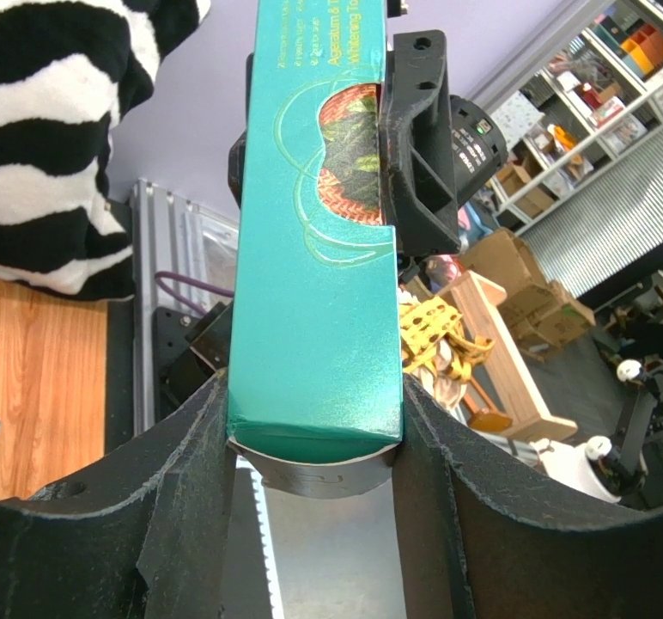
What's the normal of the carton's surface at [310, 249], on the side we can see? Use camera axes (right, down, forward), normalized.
[-0.04, -0.43, -0.90]
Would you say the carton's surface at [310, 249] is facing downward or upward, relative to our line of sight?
up
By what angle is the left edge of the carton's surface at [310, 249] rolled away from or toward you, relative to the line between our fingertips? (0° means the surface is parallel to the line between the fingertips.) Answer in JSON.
{"direction": "away", "degrees": 4}
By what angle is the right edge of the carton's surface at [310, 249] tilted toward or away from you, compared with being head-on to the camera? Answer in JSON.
{"direction": "toward", "degrees": 5}
